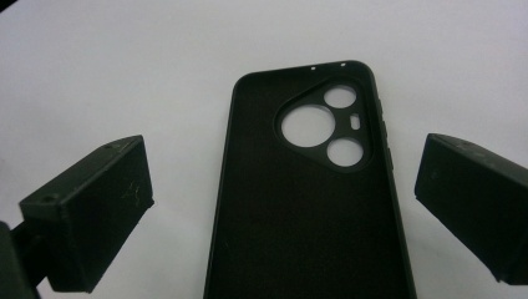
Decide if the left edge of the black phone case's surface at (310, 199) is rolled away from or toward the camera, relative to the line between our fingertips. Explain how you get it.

Normal (right, down, forward): x=-0.18, y=-0.53, z=-0.83
Line between the fingertips: x=1.00, y=0.01, z=0.01
Result: away

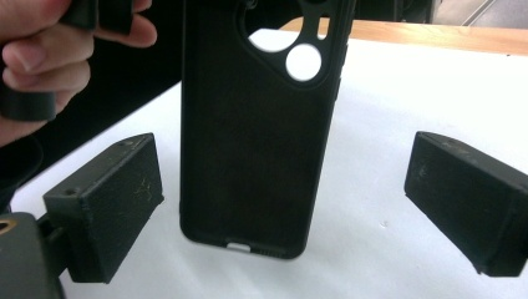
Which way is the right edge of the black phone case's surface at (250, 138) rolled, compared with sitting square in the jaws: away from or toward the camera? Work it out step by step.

Normal (right, down, forward): x=-0.14, y=0.32, z=-0.94
Line between the fingertips: x=1.00, y=0.01, z=0.01
Result: toward

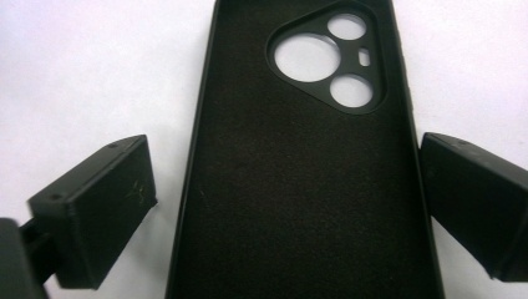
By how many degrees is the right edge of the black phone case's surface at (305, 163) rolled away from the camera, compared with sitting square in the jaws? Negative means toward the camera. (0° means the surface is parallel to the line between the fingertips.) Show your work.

Normal (right, down, forward): x=-0.03, y=-0.40, z=-0.92
Line between the fingertips: x=1.00, y=0.01, z=0.01
Result: -2

